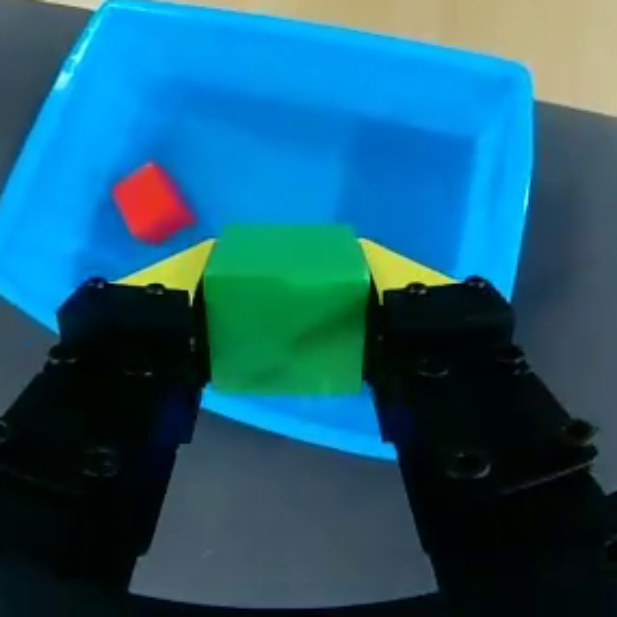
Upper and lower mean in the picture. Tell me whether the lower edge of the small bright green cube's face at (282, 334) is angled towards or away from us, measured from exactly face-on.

away from us

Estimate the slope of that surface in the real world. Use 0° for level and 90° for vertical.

28 degrees

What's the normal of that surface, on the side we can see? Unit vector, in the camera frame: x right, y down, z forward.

(0.03, 0.45, -0.89)

